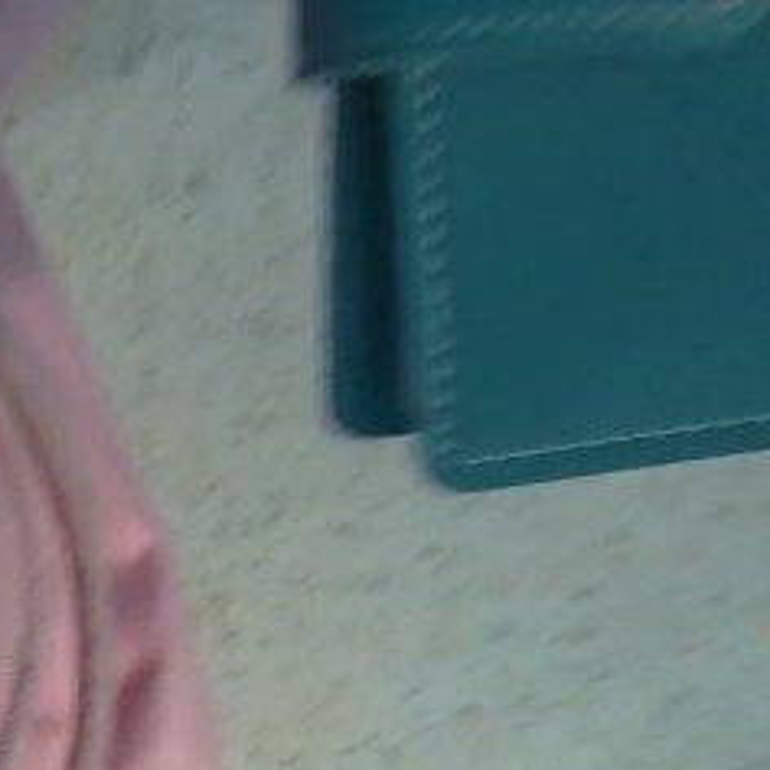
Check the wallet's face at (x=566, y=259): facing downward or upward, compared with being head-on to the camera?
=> Up.
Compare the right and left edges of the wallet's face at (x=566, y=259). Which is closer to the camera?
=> Left.
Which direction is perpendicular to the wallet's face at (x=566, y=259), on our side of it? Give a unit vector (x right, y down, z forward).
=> x=0.27, y=-0.17, z=-0.95
